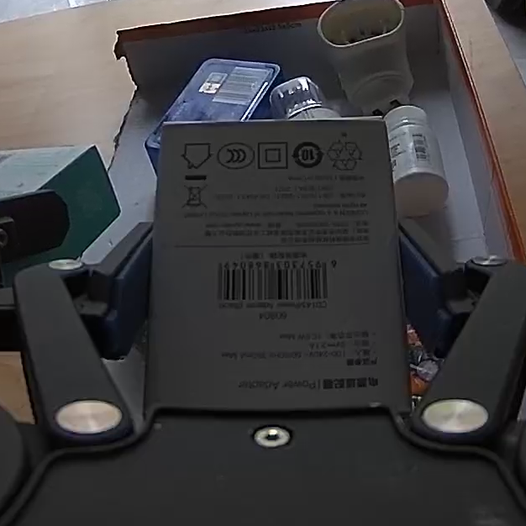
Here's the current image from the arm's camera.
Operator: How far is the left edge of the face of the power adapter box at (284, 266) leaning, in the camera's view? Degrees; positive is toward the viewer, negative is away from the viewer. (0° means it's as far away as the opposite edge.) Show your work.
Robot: Normal (right, down, forward): x=-0.09, y=-0.44, z=-0.89
Result: -4
